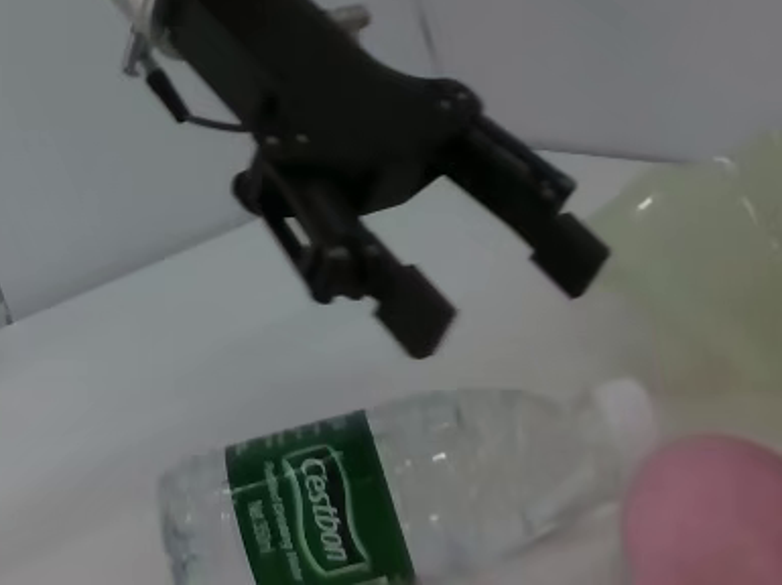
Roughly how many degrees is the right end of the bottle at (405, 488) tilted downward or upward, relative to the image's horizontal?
upward by 11°
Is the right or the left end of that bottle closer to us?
the left end
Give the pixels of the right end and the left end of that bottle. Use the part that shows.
(661, 439) and (163, 536)
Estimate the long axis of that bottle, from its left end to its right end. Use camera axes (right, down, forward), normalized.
x=0.96, y=-0.20, z=0.18
